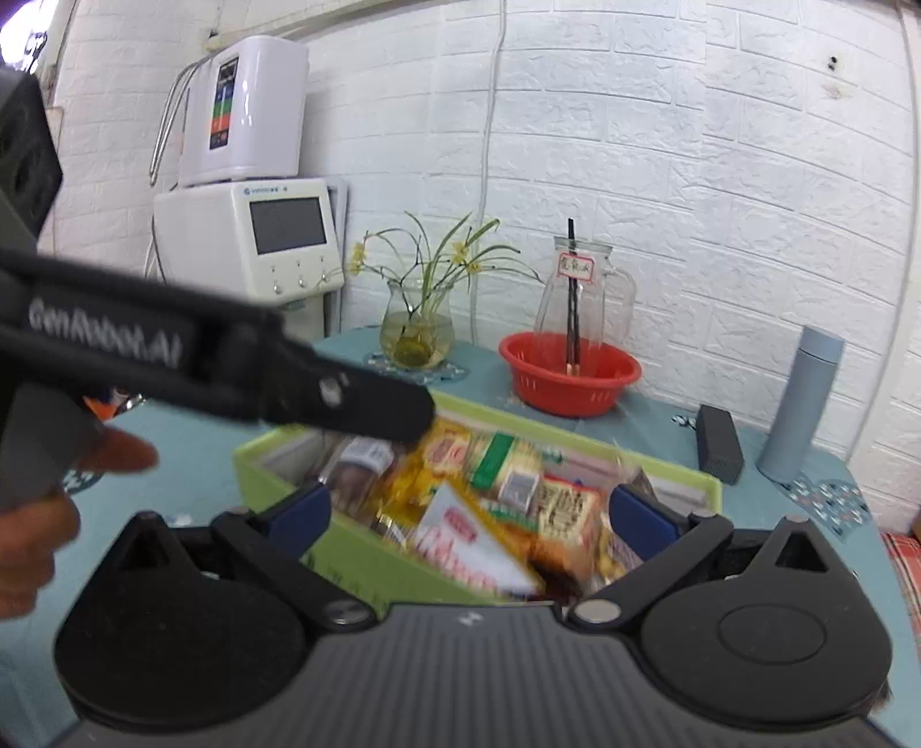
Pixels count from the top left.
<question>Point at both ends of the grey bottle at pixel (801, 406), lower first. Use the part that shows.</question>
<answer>(772, 480) and (824, 330)</answer>
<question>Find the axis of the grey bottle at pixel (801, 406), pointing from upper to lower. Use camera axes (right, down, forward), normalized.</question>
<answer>[-0.09, 0.93, 0.35]</answer>
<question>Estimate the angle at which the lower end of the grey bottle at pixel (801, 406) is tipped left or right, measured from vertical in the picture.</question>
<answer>19° left</answer>
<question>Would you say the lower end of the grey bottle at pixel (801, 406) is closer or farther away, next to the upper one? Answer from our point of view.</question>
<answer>Farther away</answer>
